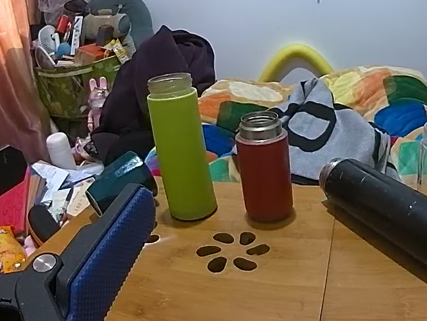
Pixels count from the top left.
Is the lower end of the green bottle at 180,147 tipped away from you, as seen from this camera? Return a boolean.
True
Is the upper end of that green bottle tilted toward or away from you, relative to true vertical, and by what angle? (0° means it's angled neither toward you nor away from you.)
2 degrees away.
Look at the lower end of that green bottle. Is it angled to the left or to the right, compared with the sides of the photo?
Right.
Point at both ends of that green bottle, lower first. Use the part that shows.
196,220 and 168,74
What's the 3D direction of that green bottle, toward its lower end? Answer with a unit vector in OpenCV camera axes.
x=0.15, y=0.91, z=0.38
